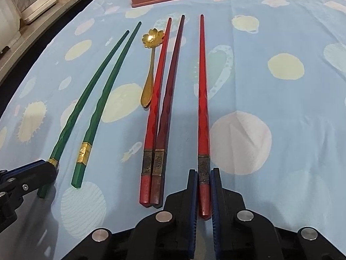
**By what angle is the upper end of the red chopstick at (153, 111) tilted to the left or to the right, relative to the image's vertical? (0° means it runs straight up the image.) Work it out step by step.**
Ends: upper (170, 17); lower (144, 206)
Result: to the right by 8°

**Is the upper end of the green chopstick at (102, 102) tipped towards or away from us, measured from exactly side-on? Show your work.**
Ends: upper (140, 22); lower (75, 187)
Axis, lower to upper (right, down, forward): (0.11, -0.85, 0.52)
Result: away from us

